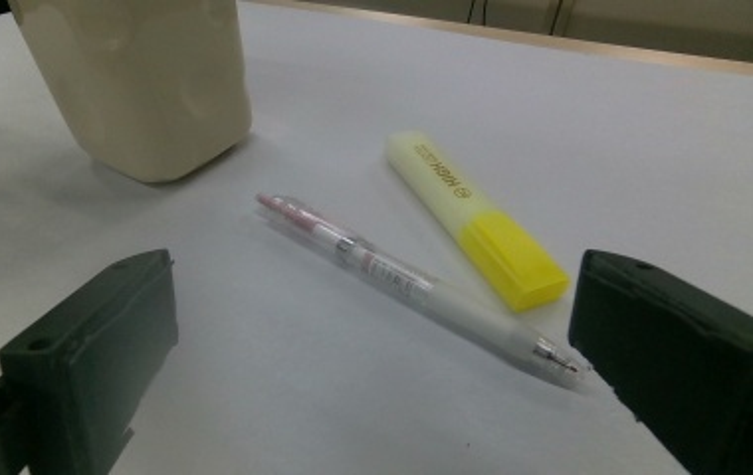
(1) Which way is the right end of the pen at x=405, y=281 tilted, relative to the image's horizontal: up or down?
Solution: down
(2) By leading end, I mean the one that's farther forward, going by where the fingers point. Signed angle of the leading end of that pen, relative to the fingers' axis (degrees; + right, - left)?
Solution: -53
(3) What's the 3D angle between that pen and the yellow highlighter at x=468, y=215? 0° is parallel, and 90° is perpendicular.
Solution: 31 deg
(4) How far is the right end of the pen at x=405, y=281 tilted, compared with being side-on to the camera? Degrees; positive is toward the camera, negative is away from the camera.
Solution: 20
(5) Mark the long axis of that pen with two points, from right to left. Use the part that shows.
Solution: x=579, y=380 and x=256, y=196
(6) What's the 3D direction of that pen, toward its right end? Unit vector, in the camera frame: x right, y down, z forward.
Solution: x=0.81, y=0.44, z=-0.39
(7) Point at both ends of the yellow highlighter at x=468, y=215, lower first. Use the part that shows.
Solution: x=549, y=303 and x=392, y=134
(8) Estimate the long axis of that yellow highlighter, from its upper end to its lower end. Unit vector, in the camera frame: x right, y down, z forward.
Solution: x=0.40, y=0.63, z=-0.66
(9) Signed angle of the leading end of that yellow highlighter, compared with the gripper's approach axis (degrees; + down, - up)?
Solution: -24
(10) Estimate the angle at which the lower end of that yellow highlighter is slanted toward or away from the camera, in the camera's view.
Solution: 40 deg toward the camera
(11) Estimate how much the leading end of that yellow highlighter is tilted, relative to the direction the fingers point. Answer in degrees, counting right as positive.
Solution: -21
